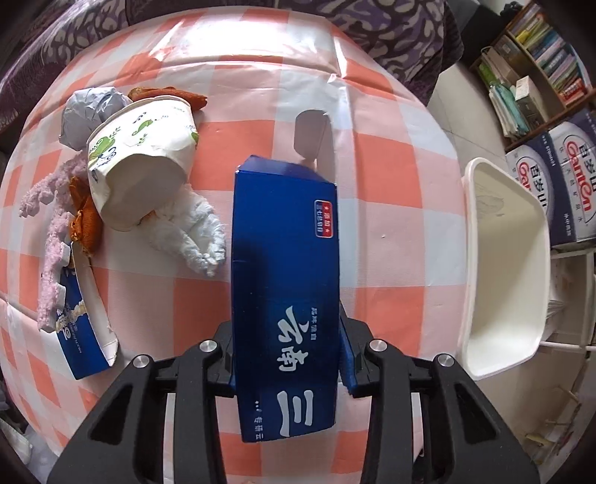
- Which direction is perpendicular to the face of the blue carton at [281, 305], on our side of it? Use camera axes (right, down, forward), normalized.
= x=0.35, y=-0.12, z=-0.93
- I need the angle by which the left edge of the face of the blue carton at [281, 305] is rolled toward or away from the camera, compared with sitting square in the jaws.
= toward by 19°
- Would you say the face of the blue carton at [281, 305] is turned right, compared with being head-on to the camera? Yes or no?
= yes
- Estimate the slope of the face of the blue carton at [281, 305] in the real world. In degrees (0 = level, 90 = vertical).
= 14°
